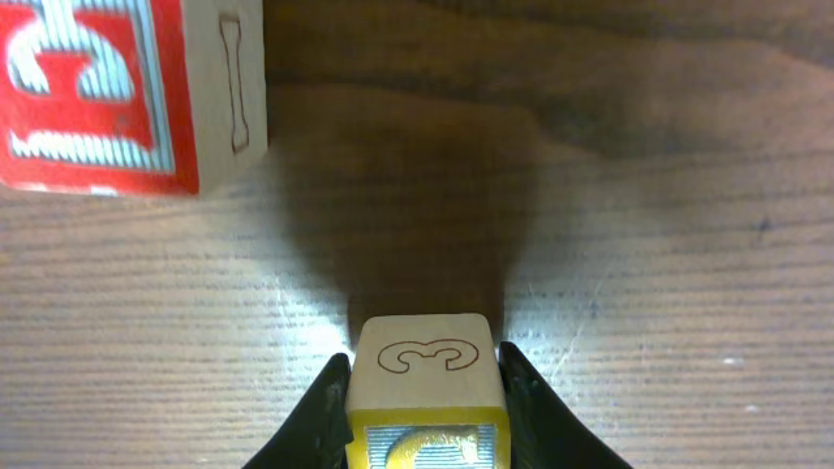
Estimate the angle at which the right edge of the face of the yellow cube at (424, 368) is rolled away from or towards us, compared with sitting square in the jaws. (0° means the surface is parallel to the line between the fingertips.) Towards us by 4 degrees.
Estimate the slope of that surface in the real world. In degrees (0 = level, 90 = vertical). 89 degrees.
